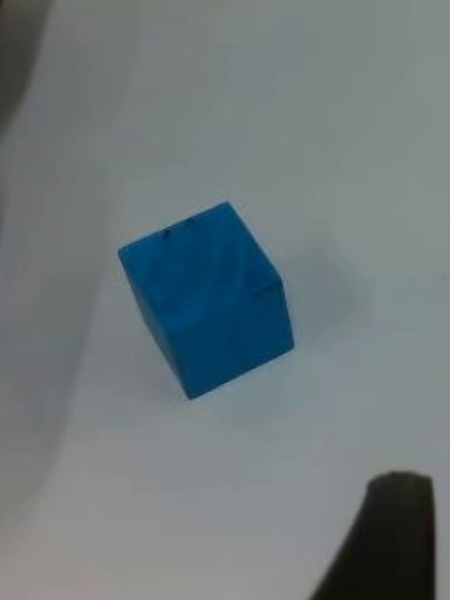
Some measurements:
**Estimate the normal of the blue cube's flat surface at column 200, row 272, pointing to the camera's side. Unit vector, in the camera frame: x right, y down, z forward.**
x=-0.16, y=-0.60, z=-0.78

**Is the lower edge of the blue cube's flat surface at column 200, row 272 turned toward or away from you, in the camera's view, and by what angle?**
39 deg toward me

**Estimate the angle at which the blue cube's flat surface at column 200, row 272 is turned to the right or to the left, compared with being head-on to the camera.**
13 deg to the left

